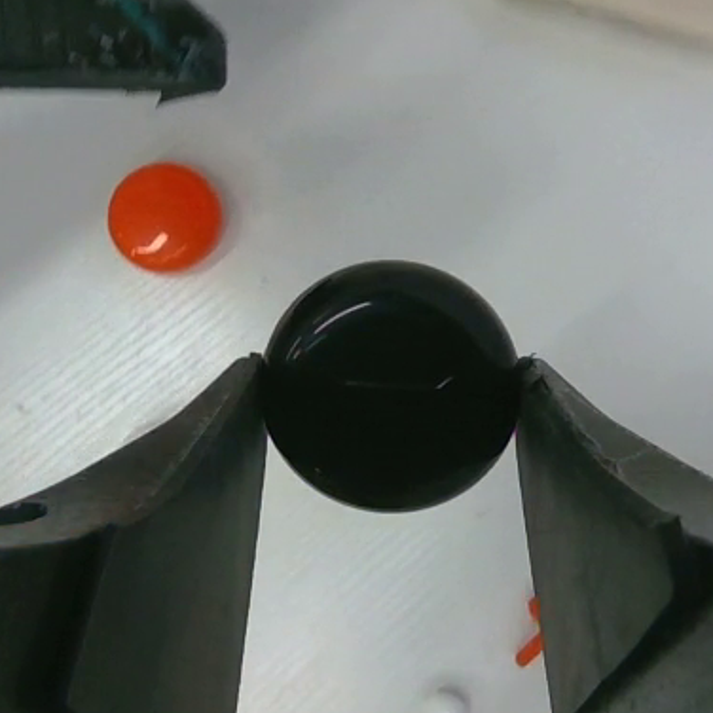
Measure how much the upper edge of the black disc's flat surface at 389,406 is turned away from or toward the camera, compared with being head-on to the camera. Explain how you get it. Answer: Normal (right, down, forward): (-0.08, 0.32, -0.95)
Result: toward the camera by 22 degrees
